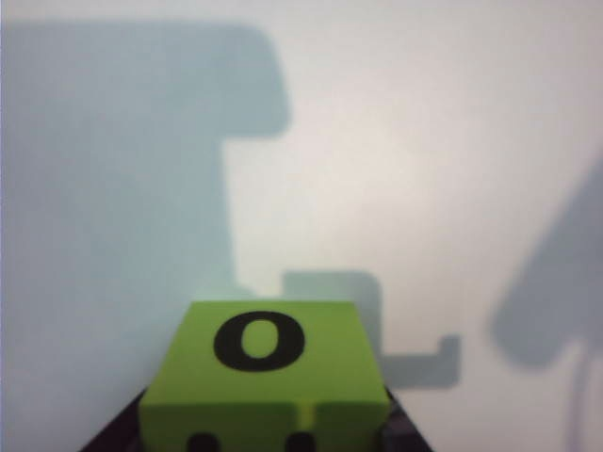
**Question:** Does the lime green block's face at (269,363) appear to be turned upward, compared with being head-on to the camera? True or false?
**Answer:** True

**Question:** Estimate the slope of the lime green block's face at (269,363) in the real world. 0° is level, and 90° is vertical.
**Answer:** 90°

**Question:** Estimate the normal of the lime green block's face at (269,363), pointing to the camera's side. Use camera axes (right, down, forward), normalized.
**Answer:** [0.03, -0.98, -0.21]

